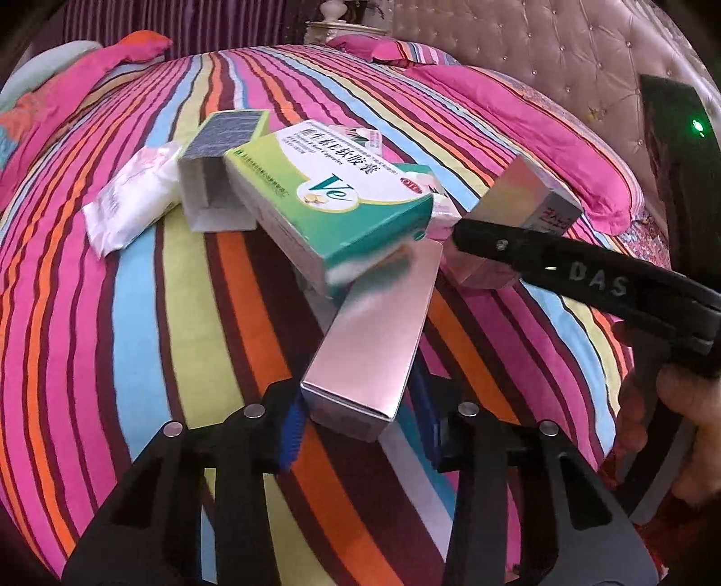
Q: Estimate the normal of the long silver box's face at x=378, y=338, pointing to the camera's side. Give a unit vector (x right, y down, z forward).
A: x=0.10, y=-0.57, z=-0.81
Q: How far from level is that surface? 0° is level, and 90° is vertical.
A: 6°
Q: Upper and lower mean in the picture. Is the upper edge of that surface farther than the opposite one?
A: yes
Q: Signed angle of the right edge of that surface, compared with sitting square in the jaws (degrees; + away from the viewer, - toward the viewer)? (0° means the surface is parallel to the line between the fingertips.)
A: 5
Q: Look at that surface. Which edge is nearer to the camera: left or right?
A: the left edge
